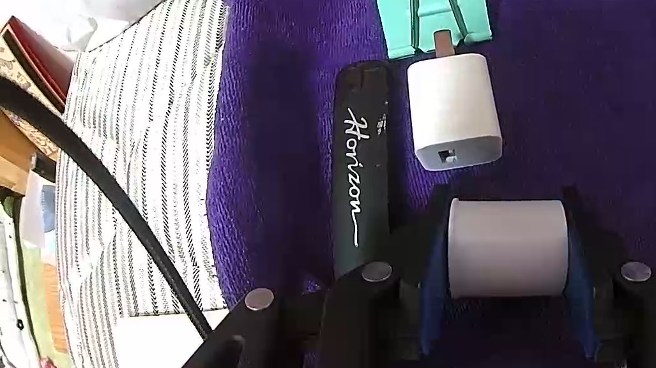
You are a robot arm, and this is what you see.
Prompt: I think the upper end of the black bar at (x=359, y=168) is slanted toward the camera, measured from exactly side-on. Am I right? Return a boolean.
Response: false

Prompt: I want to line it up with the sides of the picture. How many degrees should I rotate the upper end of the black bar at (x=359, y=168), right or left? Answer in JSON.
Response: {"turn": "left", "degrees": 1}

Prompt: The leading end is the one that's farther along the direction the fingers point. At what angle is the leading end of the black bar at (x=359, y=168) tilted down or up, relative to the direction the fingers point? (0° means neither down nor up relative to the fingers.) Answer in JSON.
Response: {"direction": "up", "degrees": 50}

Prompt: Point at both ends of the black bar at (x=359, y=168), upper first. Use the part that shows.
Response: (x=365, y=59) and (x=360, y=277)

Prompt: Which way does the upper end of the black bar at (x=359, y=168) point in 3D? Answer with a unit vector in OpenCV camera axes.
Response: x=0.05, y=-0.98, z=0.21

